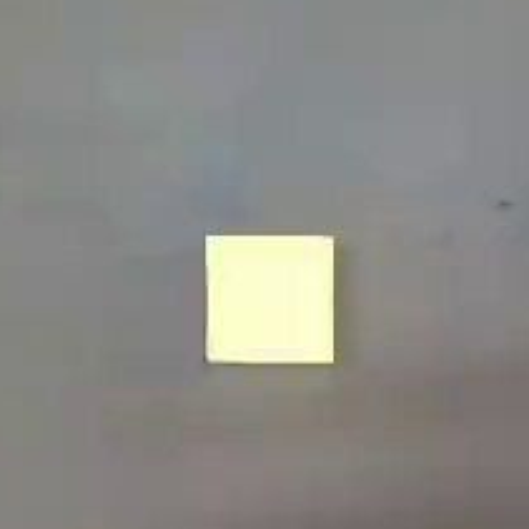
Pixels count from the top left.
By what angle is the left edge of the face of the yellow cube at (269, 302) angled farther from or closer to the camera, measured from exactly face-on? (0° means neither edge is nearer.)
3° farther
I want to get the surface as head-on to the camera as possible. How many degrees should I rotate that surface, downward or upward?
Turn it 2° up
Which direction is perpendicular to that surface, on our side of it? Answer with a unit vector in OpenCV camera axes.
x=-0.06, y=0.00, z=-1.00
